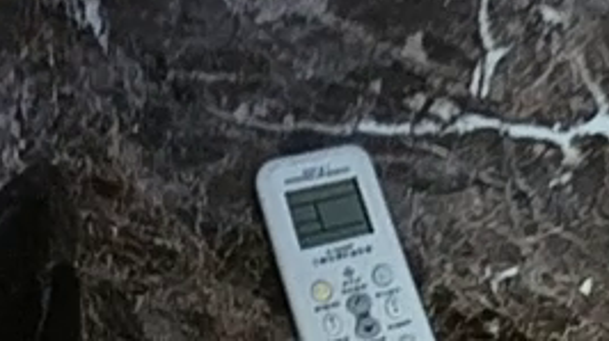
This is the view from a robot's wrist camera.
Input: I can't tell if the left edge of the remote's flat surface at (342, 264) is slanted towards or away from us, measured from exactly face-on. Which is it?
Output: towards
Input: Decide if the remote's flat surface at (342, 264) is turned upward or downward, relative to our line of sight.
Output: up
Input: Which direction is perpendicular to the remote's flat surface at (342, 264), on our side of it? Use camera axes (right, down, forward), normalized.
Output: x=0.13, y=-0.32, z=-0.94
